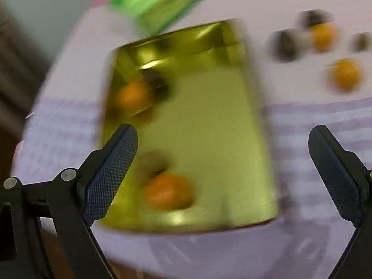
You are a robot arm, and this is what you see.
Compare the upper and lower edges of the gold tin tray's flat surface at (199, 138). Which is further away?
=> Upper
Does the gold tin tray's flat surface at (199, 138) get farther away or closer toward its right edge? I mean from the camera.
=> Closer
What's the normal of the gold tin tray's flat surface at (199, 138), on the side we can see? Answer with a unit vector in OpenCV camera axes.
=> [-0.29, -0.31, -0.90]
